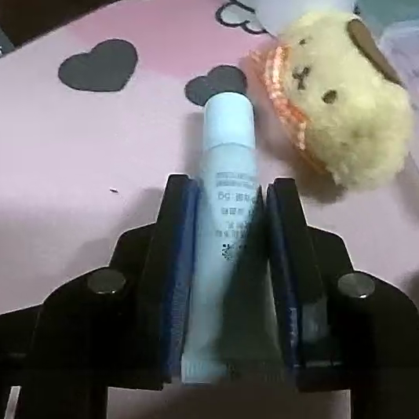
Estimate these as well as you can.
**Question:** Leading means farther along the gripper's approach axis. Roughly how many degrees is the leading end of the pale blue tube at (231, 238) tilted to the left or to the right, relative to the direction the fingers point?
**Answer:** 0 deg.

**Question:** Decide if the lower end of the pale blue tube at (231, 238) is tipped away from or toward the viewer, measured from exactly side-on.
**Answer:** Toward the viewer.

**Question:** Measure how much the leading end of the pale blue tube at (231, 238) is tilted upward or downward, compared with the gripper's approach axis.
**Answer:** 29 deg upward.

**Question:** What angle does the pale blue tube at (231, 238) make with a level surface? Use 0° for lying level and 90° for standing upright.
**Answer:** 2 deg.

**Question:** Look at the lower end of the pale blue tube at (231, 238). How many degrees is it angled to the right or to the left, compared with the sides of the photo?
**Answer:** 1 deg to the right.

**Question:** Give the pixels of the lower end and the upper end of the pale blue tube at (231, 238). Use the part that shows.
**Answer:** (235, 383) and (227, 92)

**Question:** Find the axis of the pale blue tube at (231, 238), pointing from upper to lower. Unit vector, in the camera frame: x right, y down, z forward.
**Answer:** x=0.00, y=0.87, z=-0.49

